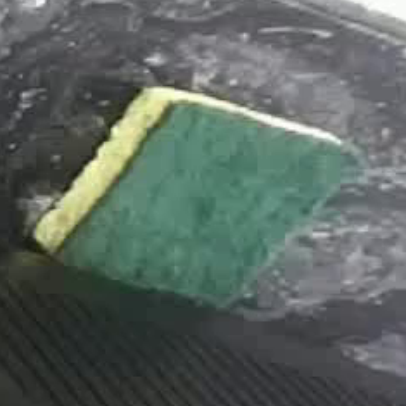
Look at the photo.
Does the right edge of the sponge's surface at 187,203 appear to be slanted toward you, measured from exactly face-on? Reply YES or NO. NO
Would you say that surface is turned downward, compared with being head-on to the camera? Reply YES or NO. YES
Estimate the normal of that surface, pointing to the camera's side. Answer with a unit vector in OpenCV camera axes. [0.51, 0.54, -0.67]
